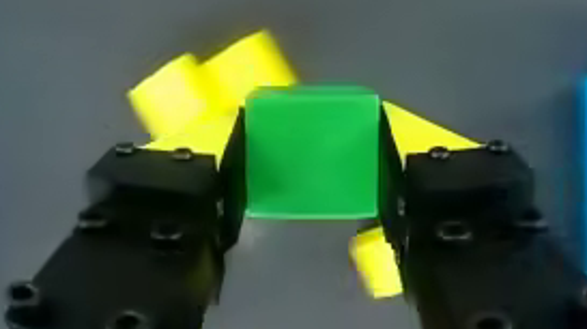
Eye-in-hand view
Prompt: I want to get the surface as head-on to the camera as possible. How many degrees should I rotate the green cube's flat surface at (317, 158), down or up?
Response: Turn it 15° up.

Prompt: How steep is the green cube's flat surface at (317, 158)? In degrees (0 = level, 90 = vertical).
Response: 15°.

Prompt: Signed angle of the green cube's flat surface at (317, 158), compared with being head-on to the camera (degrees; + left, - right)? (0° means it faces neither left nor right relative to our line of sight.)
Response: 1

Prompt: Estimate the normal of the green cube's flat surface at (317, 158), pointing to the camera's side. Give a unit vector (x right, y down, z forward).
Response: [-0.08, 0.28, -0.96]

